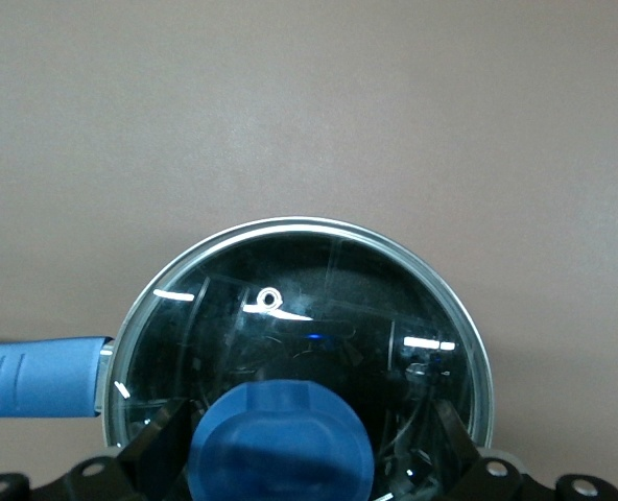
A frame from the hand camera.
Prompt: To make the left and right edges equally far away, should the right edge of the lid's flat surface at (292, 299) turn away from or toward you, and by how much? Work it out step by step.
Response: Normal (right, down, forward): [-0.08, 0.00, -1.00]
Result: turn it 7° away from me

